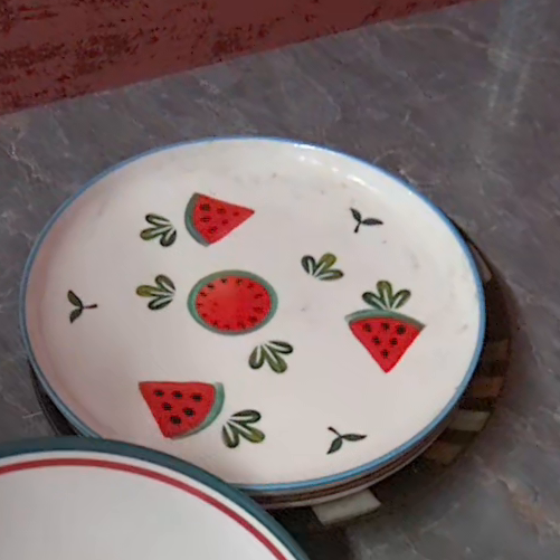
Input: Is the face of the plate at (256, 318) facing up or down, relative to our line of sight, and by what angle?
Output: up by 45 deg
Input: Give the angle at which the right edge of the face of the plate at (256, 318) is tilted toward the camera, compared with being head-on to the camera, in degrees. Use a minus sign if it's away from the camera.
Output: -3
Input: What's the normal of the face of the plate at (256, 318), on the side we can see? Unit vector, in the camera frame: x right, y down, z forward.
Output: [0.06, -0.74, -0.67]
